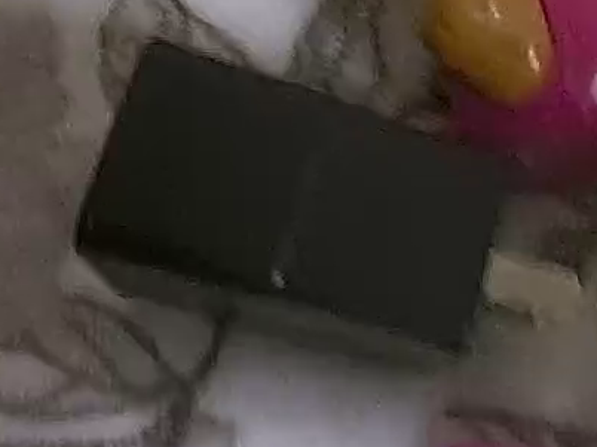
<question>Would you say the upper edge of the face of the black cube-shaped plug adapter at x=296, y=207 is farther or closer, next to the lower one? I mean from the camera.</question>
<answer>farther</answer>
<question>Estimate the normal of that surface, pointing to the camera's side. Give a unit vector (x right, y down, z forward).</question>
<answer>[0.09, -0.20, -0.98]</answer>
